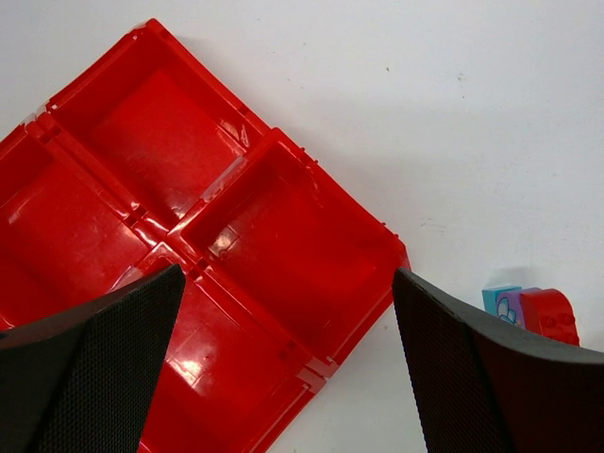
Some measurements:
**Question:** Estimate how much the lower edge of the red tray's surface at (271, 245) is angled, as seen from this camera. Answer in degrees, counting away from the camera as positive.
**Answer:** -4

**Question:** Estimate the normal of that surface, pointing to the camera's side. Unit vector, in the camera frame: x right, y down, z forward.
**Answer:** (0.09, -0.13, -0.99)

